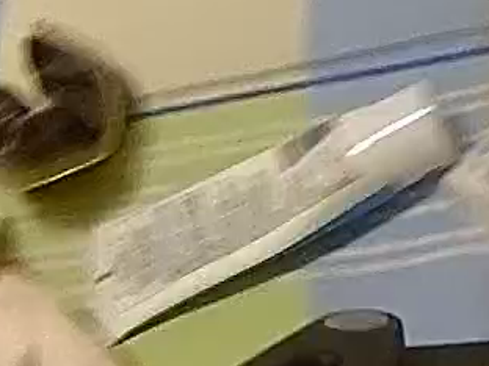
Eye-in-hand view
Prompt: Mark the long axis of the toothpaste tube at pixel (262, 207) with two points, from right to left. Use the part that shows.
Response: (444, 114) and (84, 300)

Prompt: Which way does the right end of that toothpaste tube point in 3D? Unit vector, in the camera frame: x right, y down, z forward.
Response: [0.83, -0.42, -0.36]

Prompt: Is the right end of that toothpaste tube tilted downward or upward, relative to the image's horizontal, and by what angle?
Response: 27 deg up.

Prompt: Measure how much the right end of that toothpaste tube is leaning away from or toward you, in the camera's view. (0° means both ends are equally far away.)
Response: 21 deg toward.

